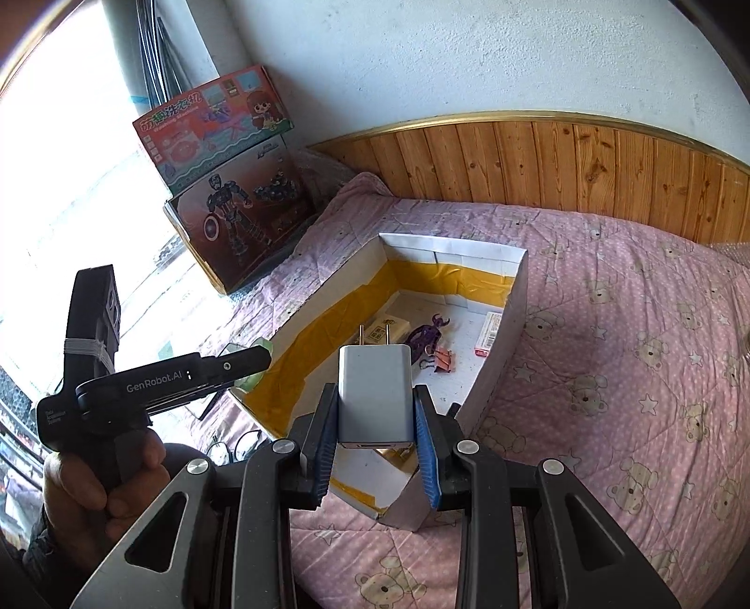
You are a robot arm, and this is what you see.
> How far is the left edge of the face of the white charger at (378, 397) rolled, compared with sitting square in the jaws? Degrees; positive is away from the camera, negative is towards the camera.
2
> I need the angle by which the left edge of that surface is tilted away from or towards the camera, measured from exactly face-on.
2° away
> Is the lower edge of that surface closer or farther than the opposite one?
closer
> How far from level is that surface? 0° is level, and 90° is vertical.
25°
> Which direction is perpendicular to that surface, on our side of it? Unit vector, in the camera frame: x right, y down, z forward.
(-0.04, -0.49, -0.87)
